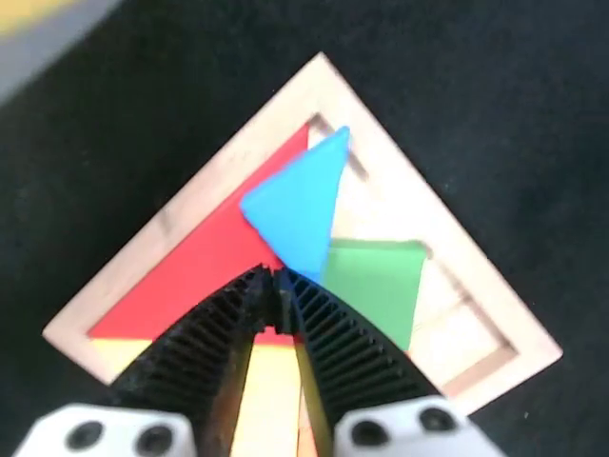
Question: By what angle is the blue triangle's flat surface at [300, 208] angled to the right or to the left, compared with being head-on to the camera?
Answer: 7 degrees to the left

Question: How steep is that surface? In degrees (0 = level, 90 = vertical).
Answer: 9 degrees

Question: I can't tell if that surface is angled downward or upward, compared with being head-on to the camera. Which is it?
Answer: downward

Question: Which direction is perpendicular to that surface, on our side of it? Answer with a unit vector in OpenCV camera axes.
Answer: [-0.11, 0.37, -0.92]

